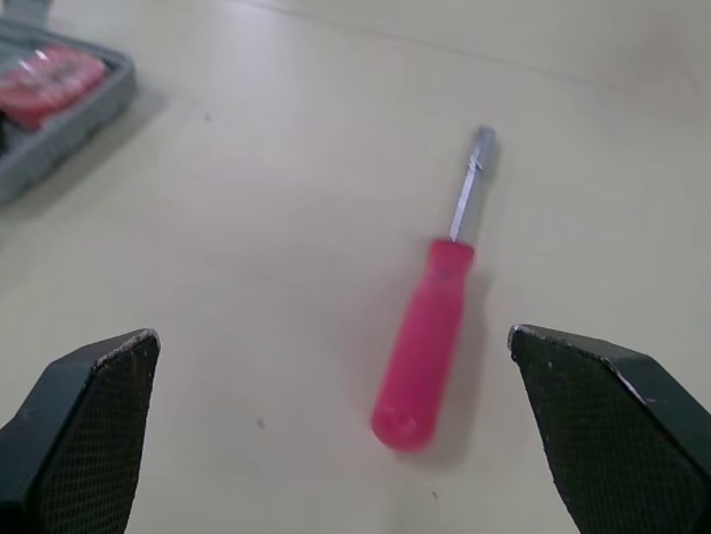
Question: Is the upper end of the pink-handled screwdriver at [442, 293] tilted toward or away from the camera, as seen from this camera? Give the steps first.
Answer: Ends: upper [494, 128]; lower [391, 449]
Axis, lower to upper (right, down, forward): x=0.32, y=-0.63, z=0.71
Result: Away

